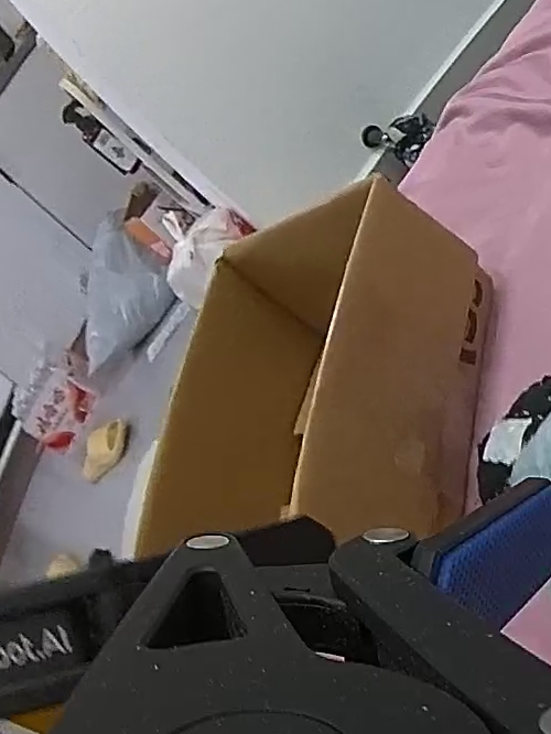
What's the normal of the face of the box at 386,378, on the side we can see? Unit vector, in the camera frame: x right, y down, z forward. (0.53, -0.22, -0.82)
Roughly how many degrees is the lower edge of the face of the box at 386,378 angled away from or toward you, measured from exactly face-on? Toward me by 16°.
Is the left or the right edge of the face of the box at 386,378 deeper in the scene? The right edge.
